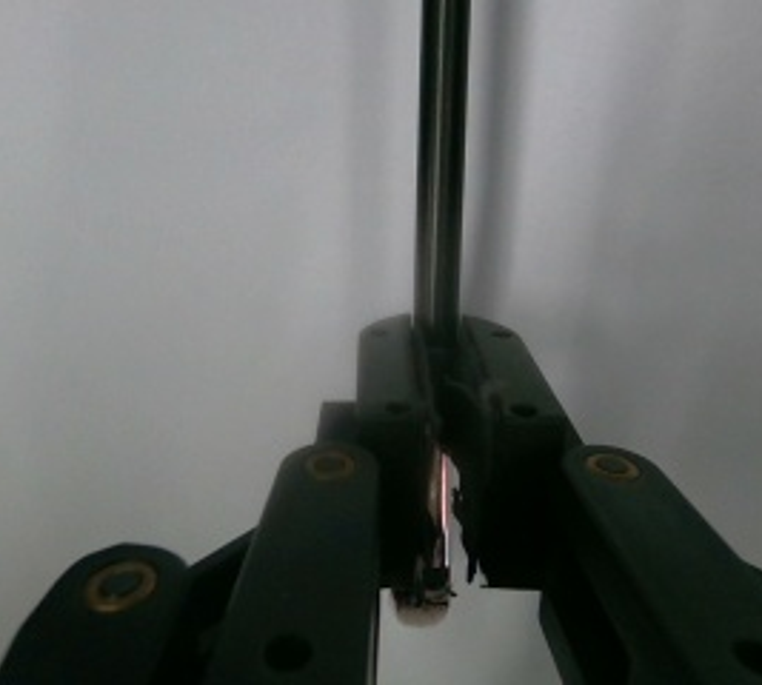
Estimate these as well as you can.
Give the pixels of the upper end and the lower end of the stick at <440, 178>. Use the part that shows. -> <445, 0> and <436, 335>
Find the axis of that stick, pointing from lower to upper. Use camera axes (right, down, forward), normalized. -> x=0.00, y=-0.94, z=-0.33
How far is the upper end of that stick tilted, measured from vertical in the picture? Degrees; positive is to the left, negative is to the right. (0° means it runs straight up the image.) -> -2
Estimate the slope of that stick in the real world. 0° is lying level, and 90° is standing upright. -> 8°.
